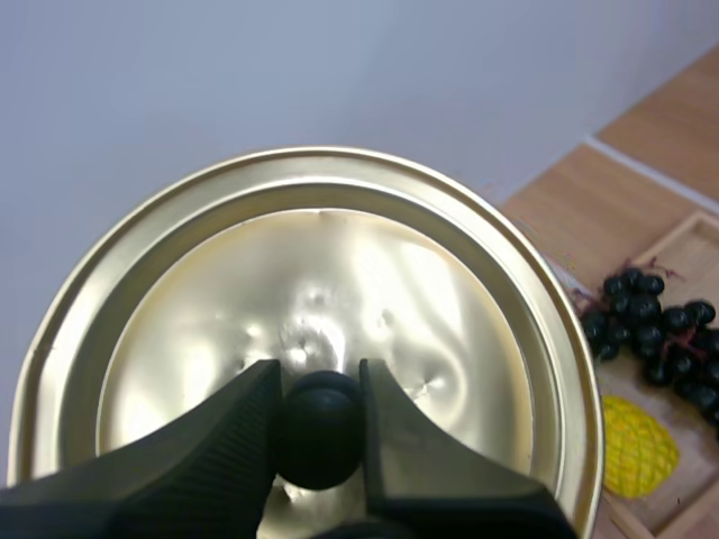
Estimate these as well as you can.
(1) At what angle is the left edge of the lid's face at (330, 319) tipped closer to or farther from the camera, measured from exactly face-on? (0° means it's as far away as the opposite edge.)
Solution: farther from the camera by 5 deg
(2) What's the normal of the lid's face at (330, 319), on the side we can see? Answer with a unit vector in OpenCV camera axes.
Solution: [-0.02, -0.14, -0.99]
